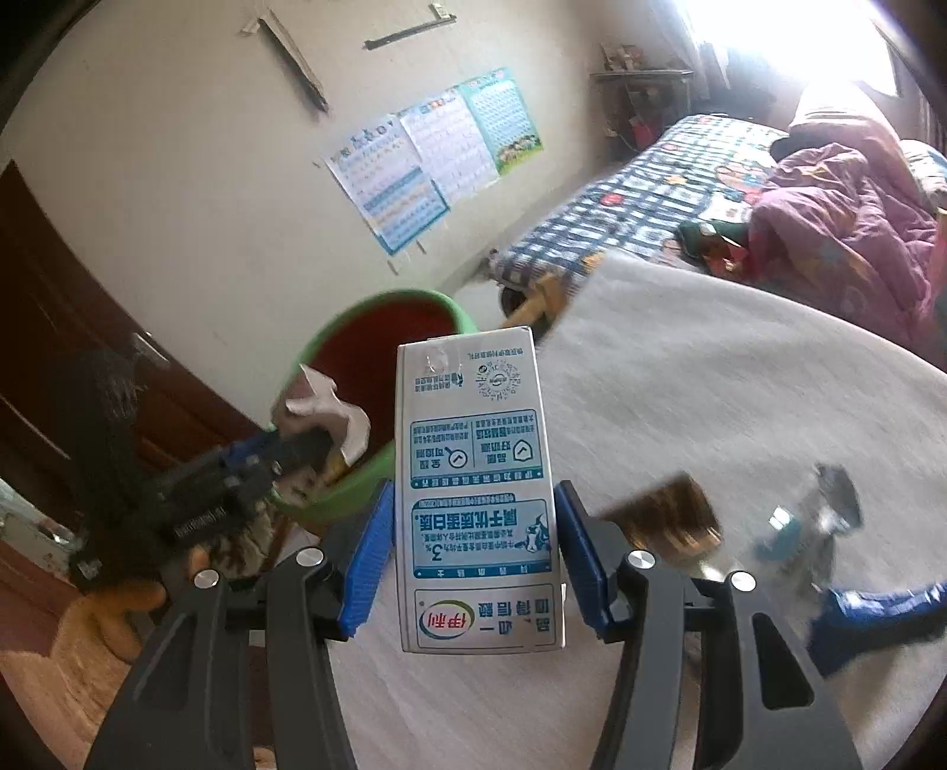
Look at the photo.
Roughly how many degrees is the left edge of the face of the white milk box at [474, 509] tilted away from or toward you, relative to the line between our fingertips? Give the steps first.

Normal (right, down, forward): (-0.17, -0.40, -0.90)
Line between the fingertips: (1.00, 0.00, 0.00)
Result: 10° away.

